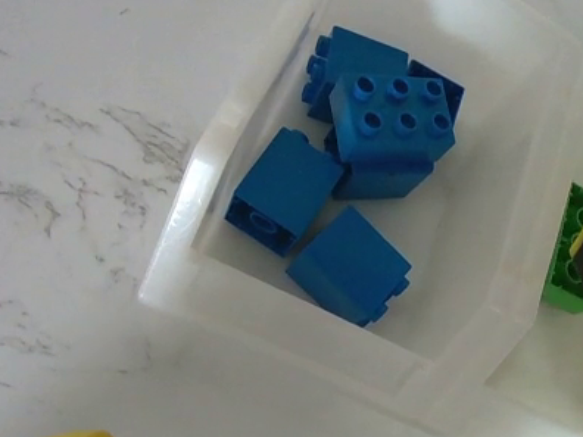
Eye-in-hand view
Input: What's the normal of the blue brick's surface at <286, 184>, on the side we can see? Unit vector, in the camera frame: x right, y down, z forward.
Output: x=0.21, y=-0.33, z=-0.92
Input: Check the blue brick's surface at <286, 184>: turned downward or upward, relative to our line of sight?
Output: Up.
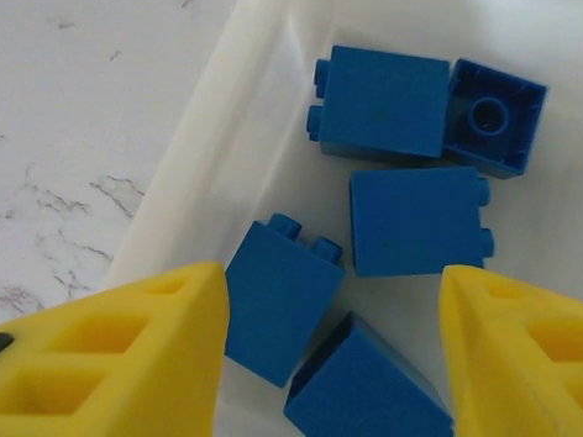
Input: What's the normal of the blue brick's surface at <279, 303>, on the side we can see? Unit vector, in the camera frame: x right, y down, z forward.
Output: x=-0.11, y=0.01, z=-0.99
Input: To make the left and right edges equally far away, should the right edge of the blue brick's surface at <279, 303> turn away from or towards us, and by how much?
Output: Turn it 7° away from us.
